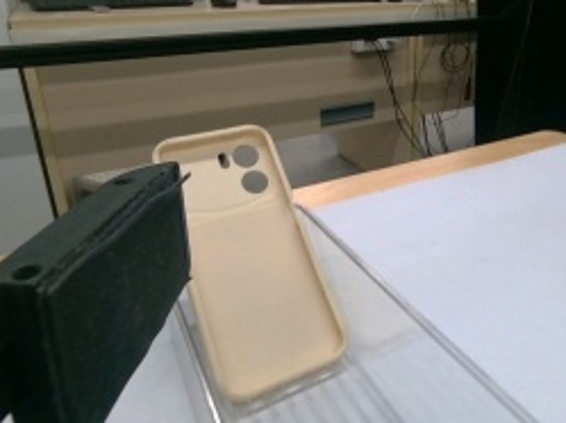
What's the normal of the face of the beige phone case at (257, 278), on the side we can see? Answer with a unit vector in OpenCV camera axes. x=0.14, y=-0.40, z=-0.91
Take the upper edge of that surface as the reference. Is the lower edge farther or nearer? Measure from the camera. nearer
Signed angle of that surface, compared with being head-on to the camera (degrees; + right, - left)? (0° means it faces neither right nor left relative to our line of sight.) 5
